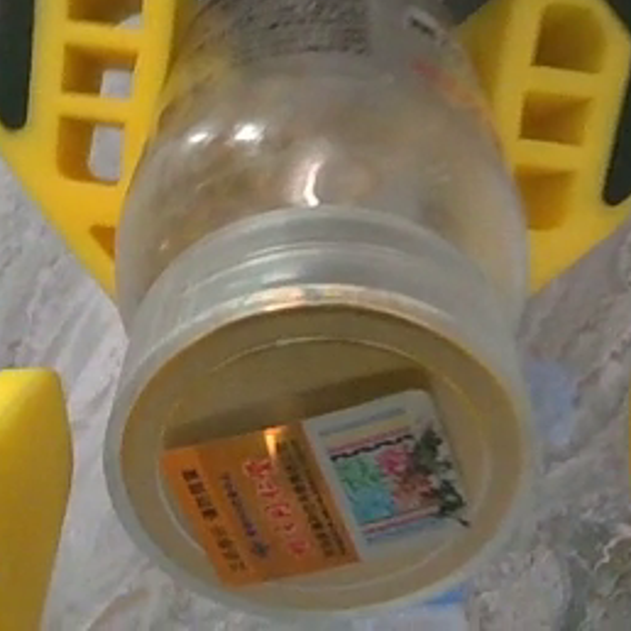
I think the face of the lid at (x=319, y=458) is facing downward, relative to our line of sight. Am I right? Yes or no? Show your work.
Normal (right, down, forward): [0.00, 0.63, -0.78]
Result: Yes.
